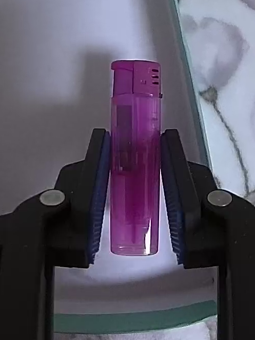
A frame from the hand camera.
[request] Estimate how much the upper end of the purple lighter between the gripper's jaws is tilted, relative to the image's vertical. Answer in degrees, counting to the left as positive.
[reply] 0
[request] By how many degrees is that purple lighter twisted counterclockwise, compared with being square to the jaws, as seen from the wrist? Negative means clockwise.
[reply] 0
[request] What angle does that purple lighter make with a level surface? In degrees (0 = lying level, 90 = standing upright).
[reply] 8 degrees
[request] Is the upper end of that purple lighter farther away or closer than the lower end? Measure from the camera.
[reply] closer
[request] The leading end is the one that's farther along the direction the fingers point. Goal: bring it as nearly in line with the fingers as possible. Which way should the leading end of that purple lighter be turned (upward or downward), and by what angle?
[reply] turn it 65 degrees down
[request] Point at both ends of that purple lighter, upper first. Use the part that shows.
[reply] (136, 60) and (134, 255)
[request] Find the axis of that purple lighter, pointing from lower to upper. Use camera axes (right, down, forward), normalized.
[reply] [0.01, -0.98, -0.18]
